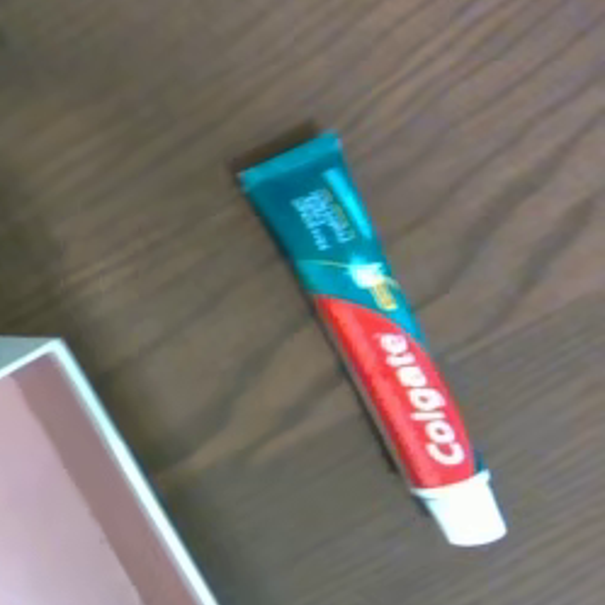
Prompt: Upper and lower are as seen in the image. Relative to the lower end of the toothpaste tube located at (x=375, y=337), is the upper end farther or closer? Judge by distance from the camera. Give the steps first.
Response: Ends: upper (x=282, y=153); lower (x=481, y=544)
Axis, lower to upper (right, down, forward): [-0.40, -0.91, -0.08]
Result: closer

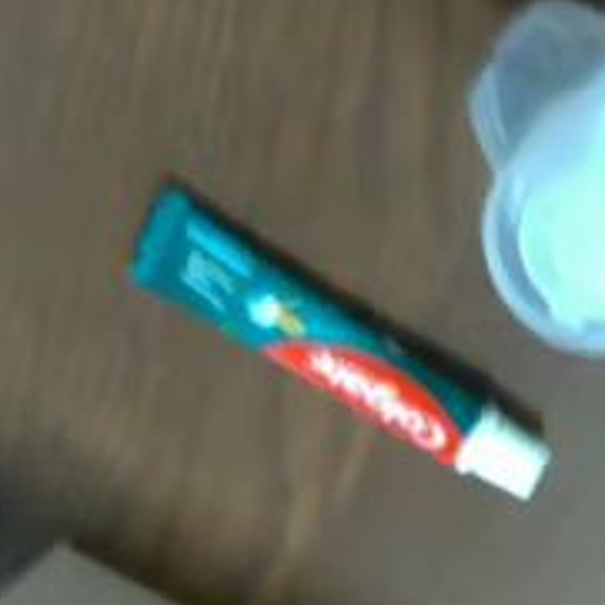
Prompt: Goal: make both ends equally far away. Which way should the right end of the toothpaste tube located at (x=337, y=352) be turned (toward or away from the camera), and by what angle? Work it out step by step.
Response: Ends: right (x=538, y=478); left (x=139, y=226)
Axis, left to right (right, down, forward): [0.82, 0.51, -0.26]
Result: turn it 13° away from the camera

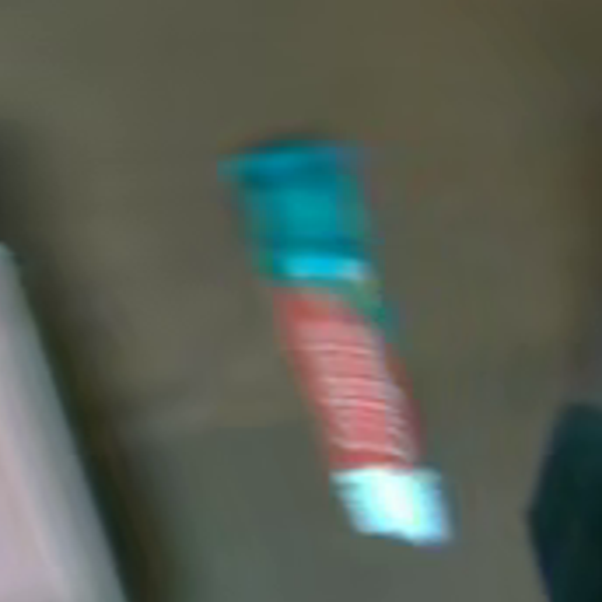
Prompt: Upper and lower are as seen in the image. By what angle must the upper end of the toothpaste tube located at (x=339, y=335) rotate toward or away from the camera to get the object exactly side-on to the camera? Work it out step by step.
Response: Ends: upper (x=281, y=141); lower (x=403, y=548)
Axis, lower to upper (right, down, forward): [-0.26, -0.97, -0.02]
Result: turn it 3° away from the camera

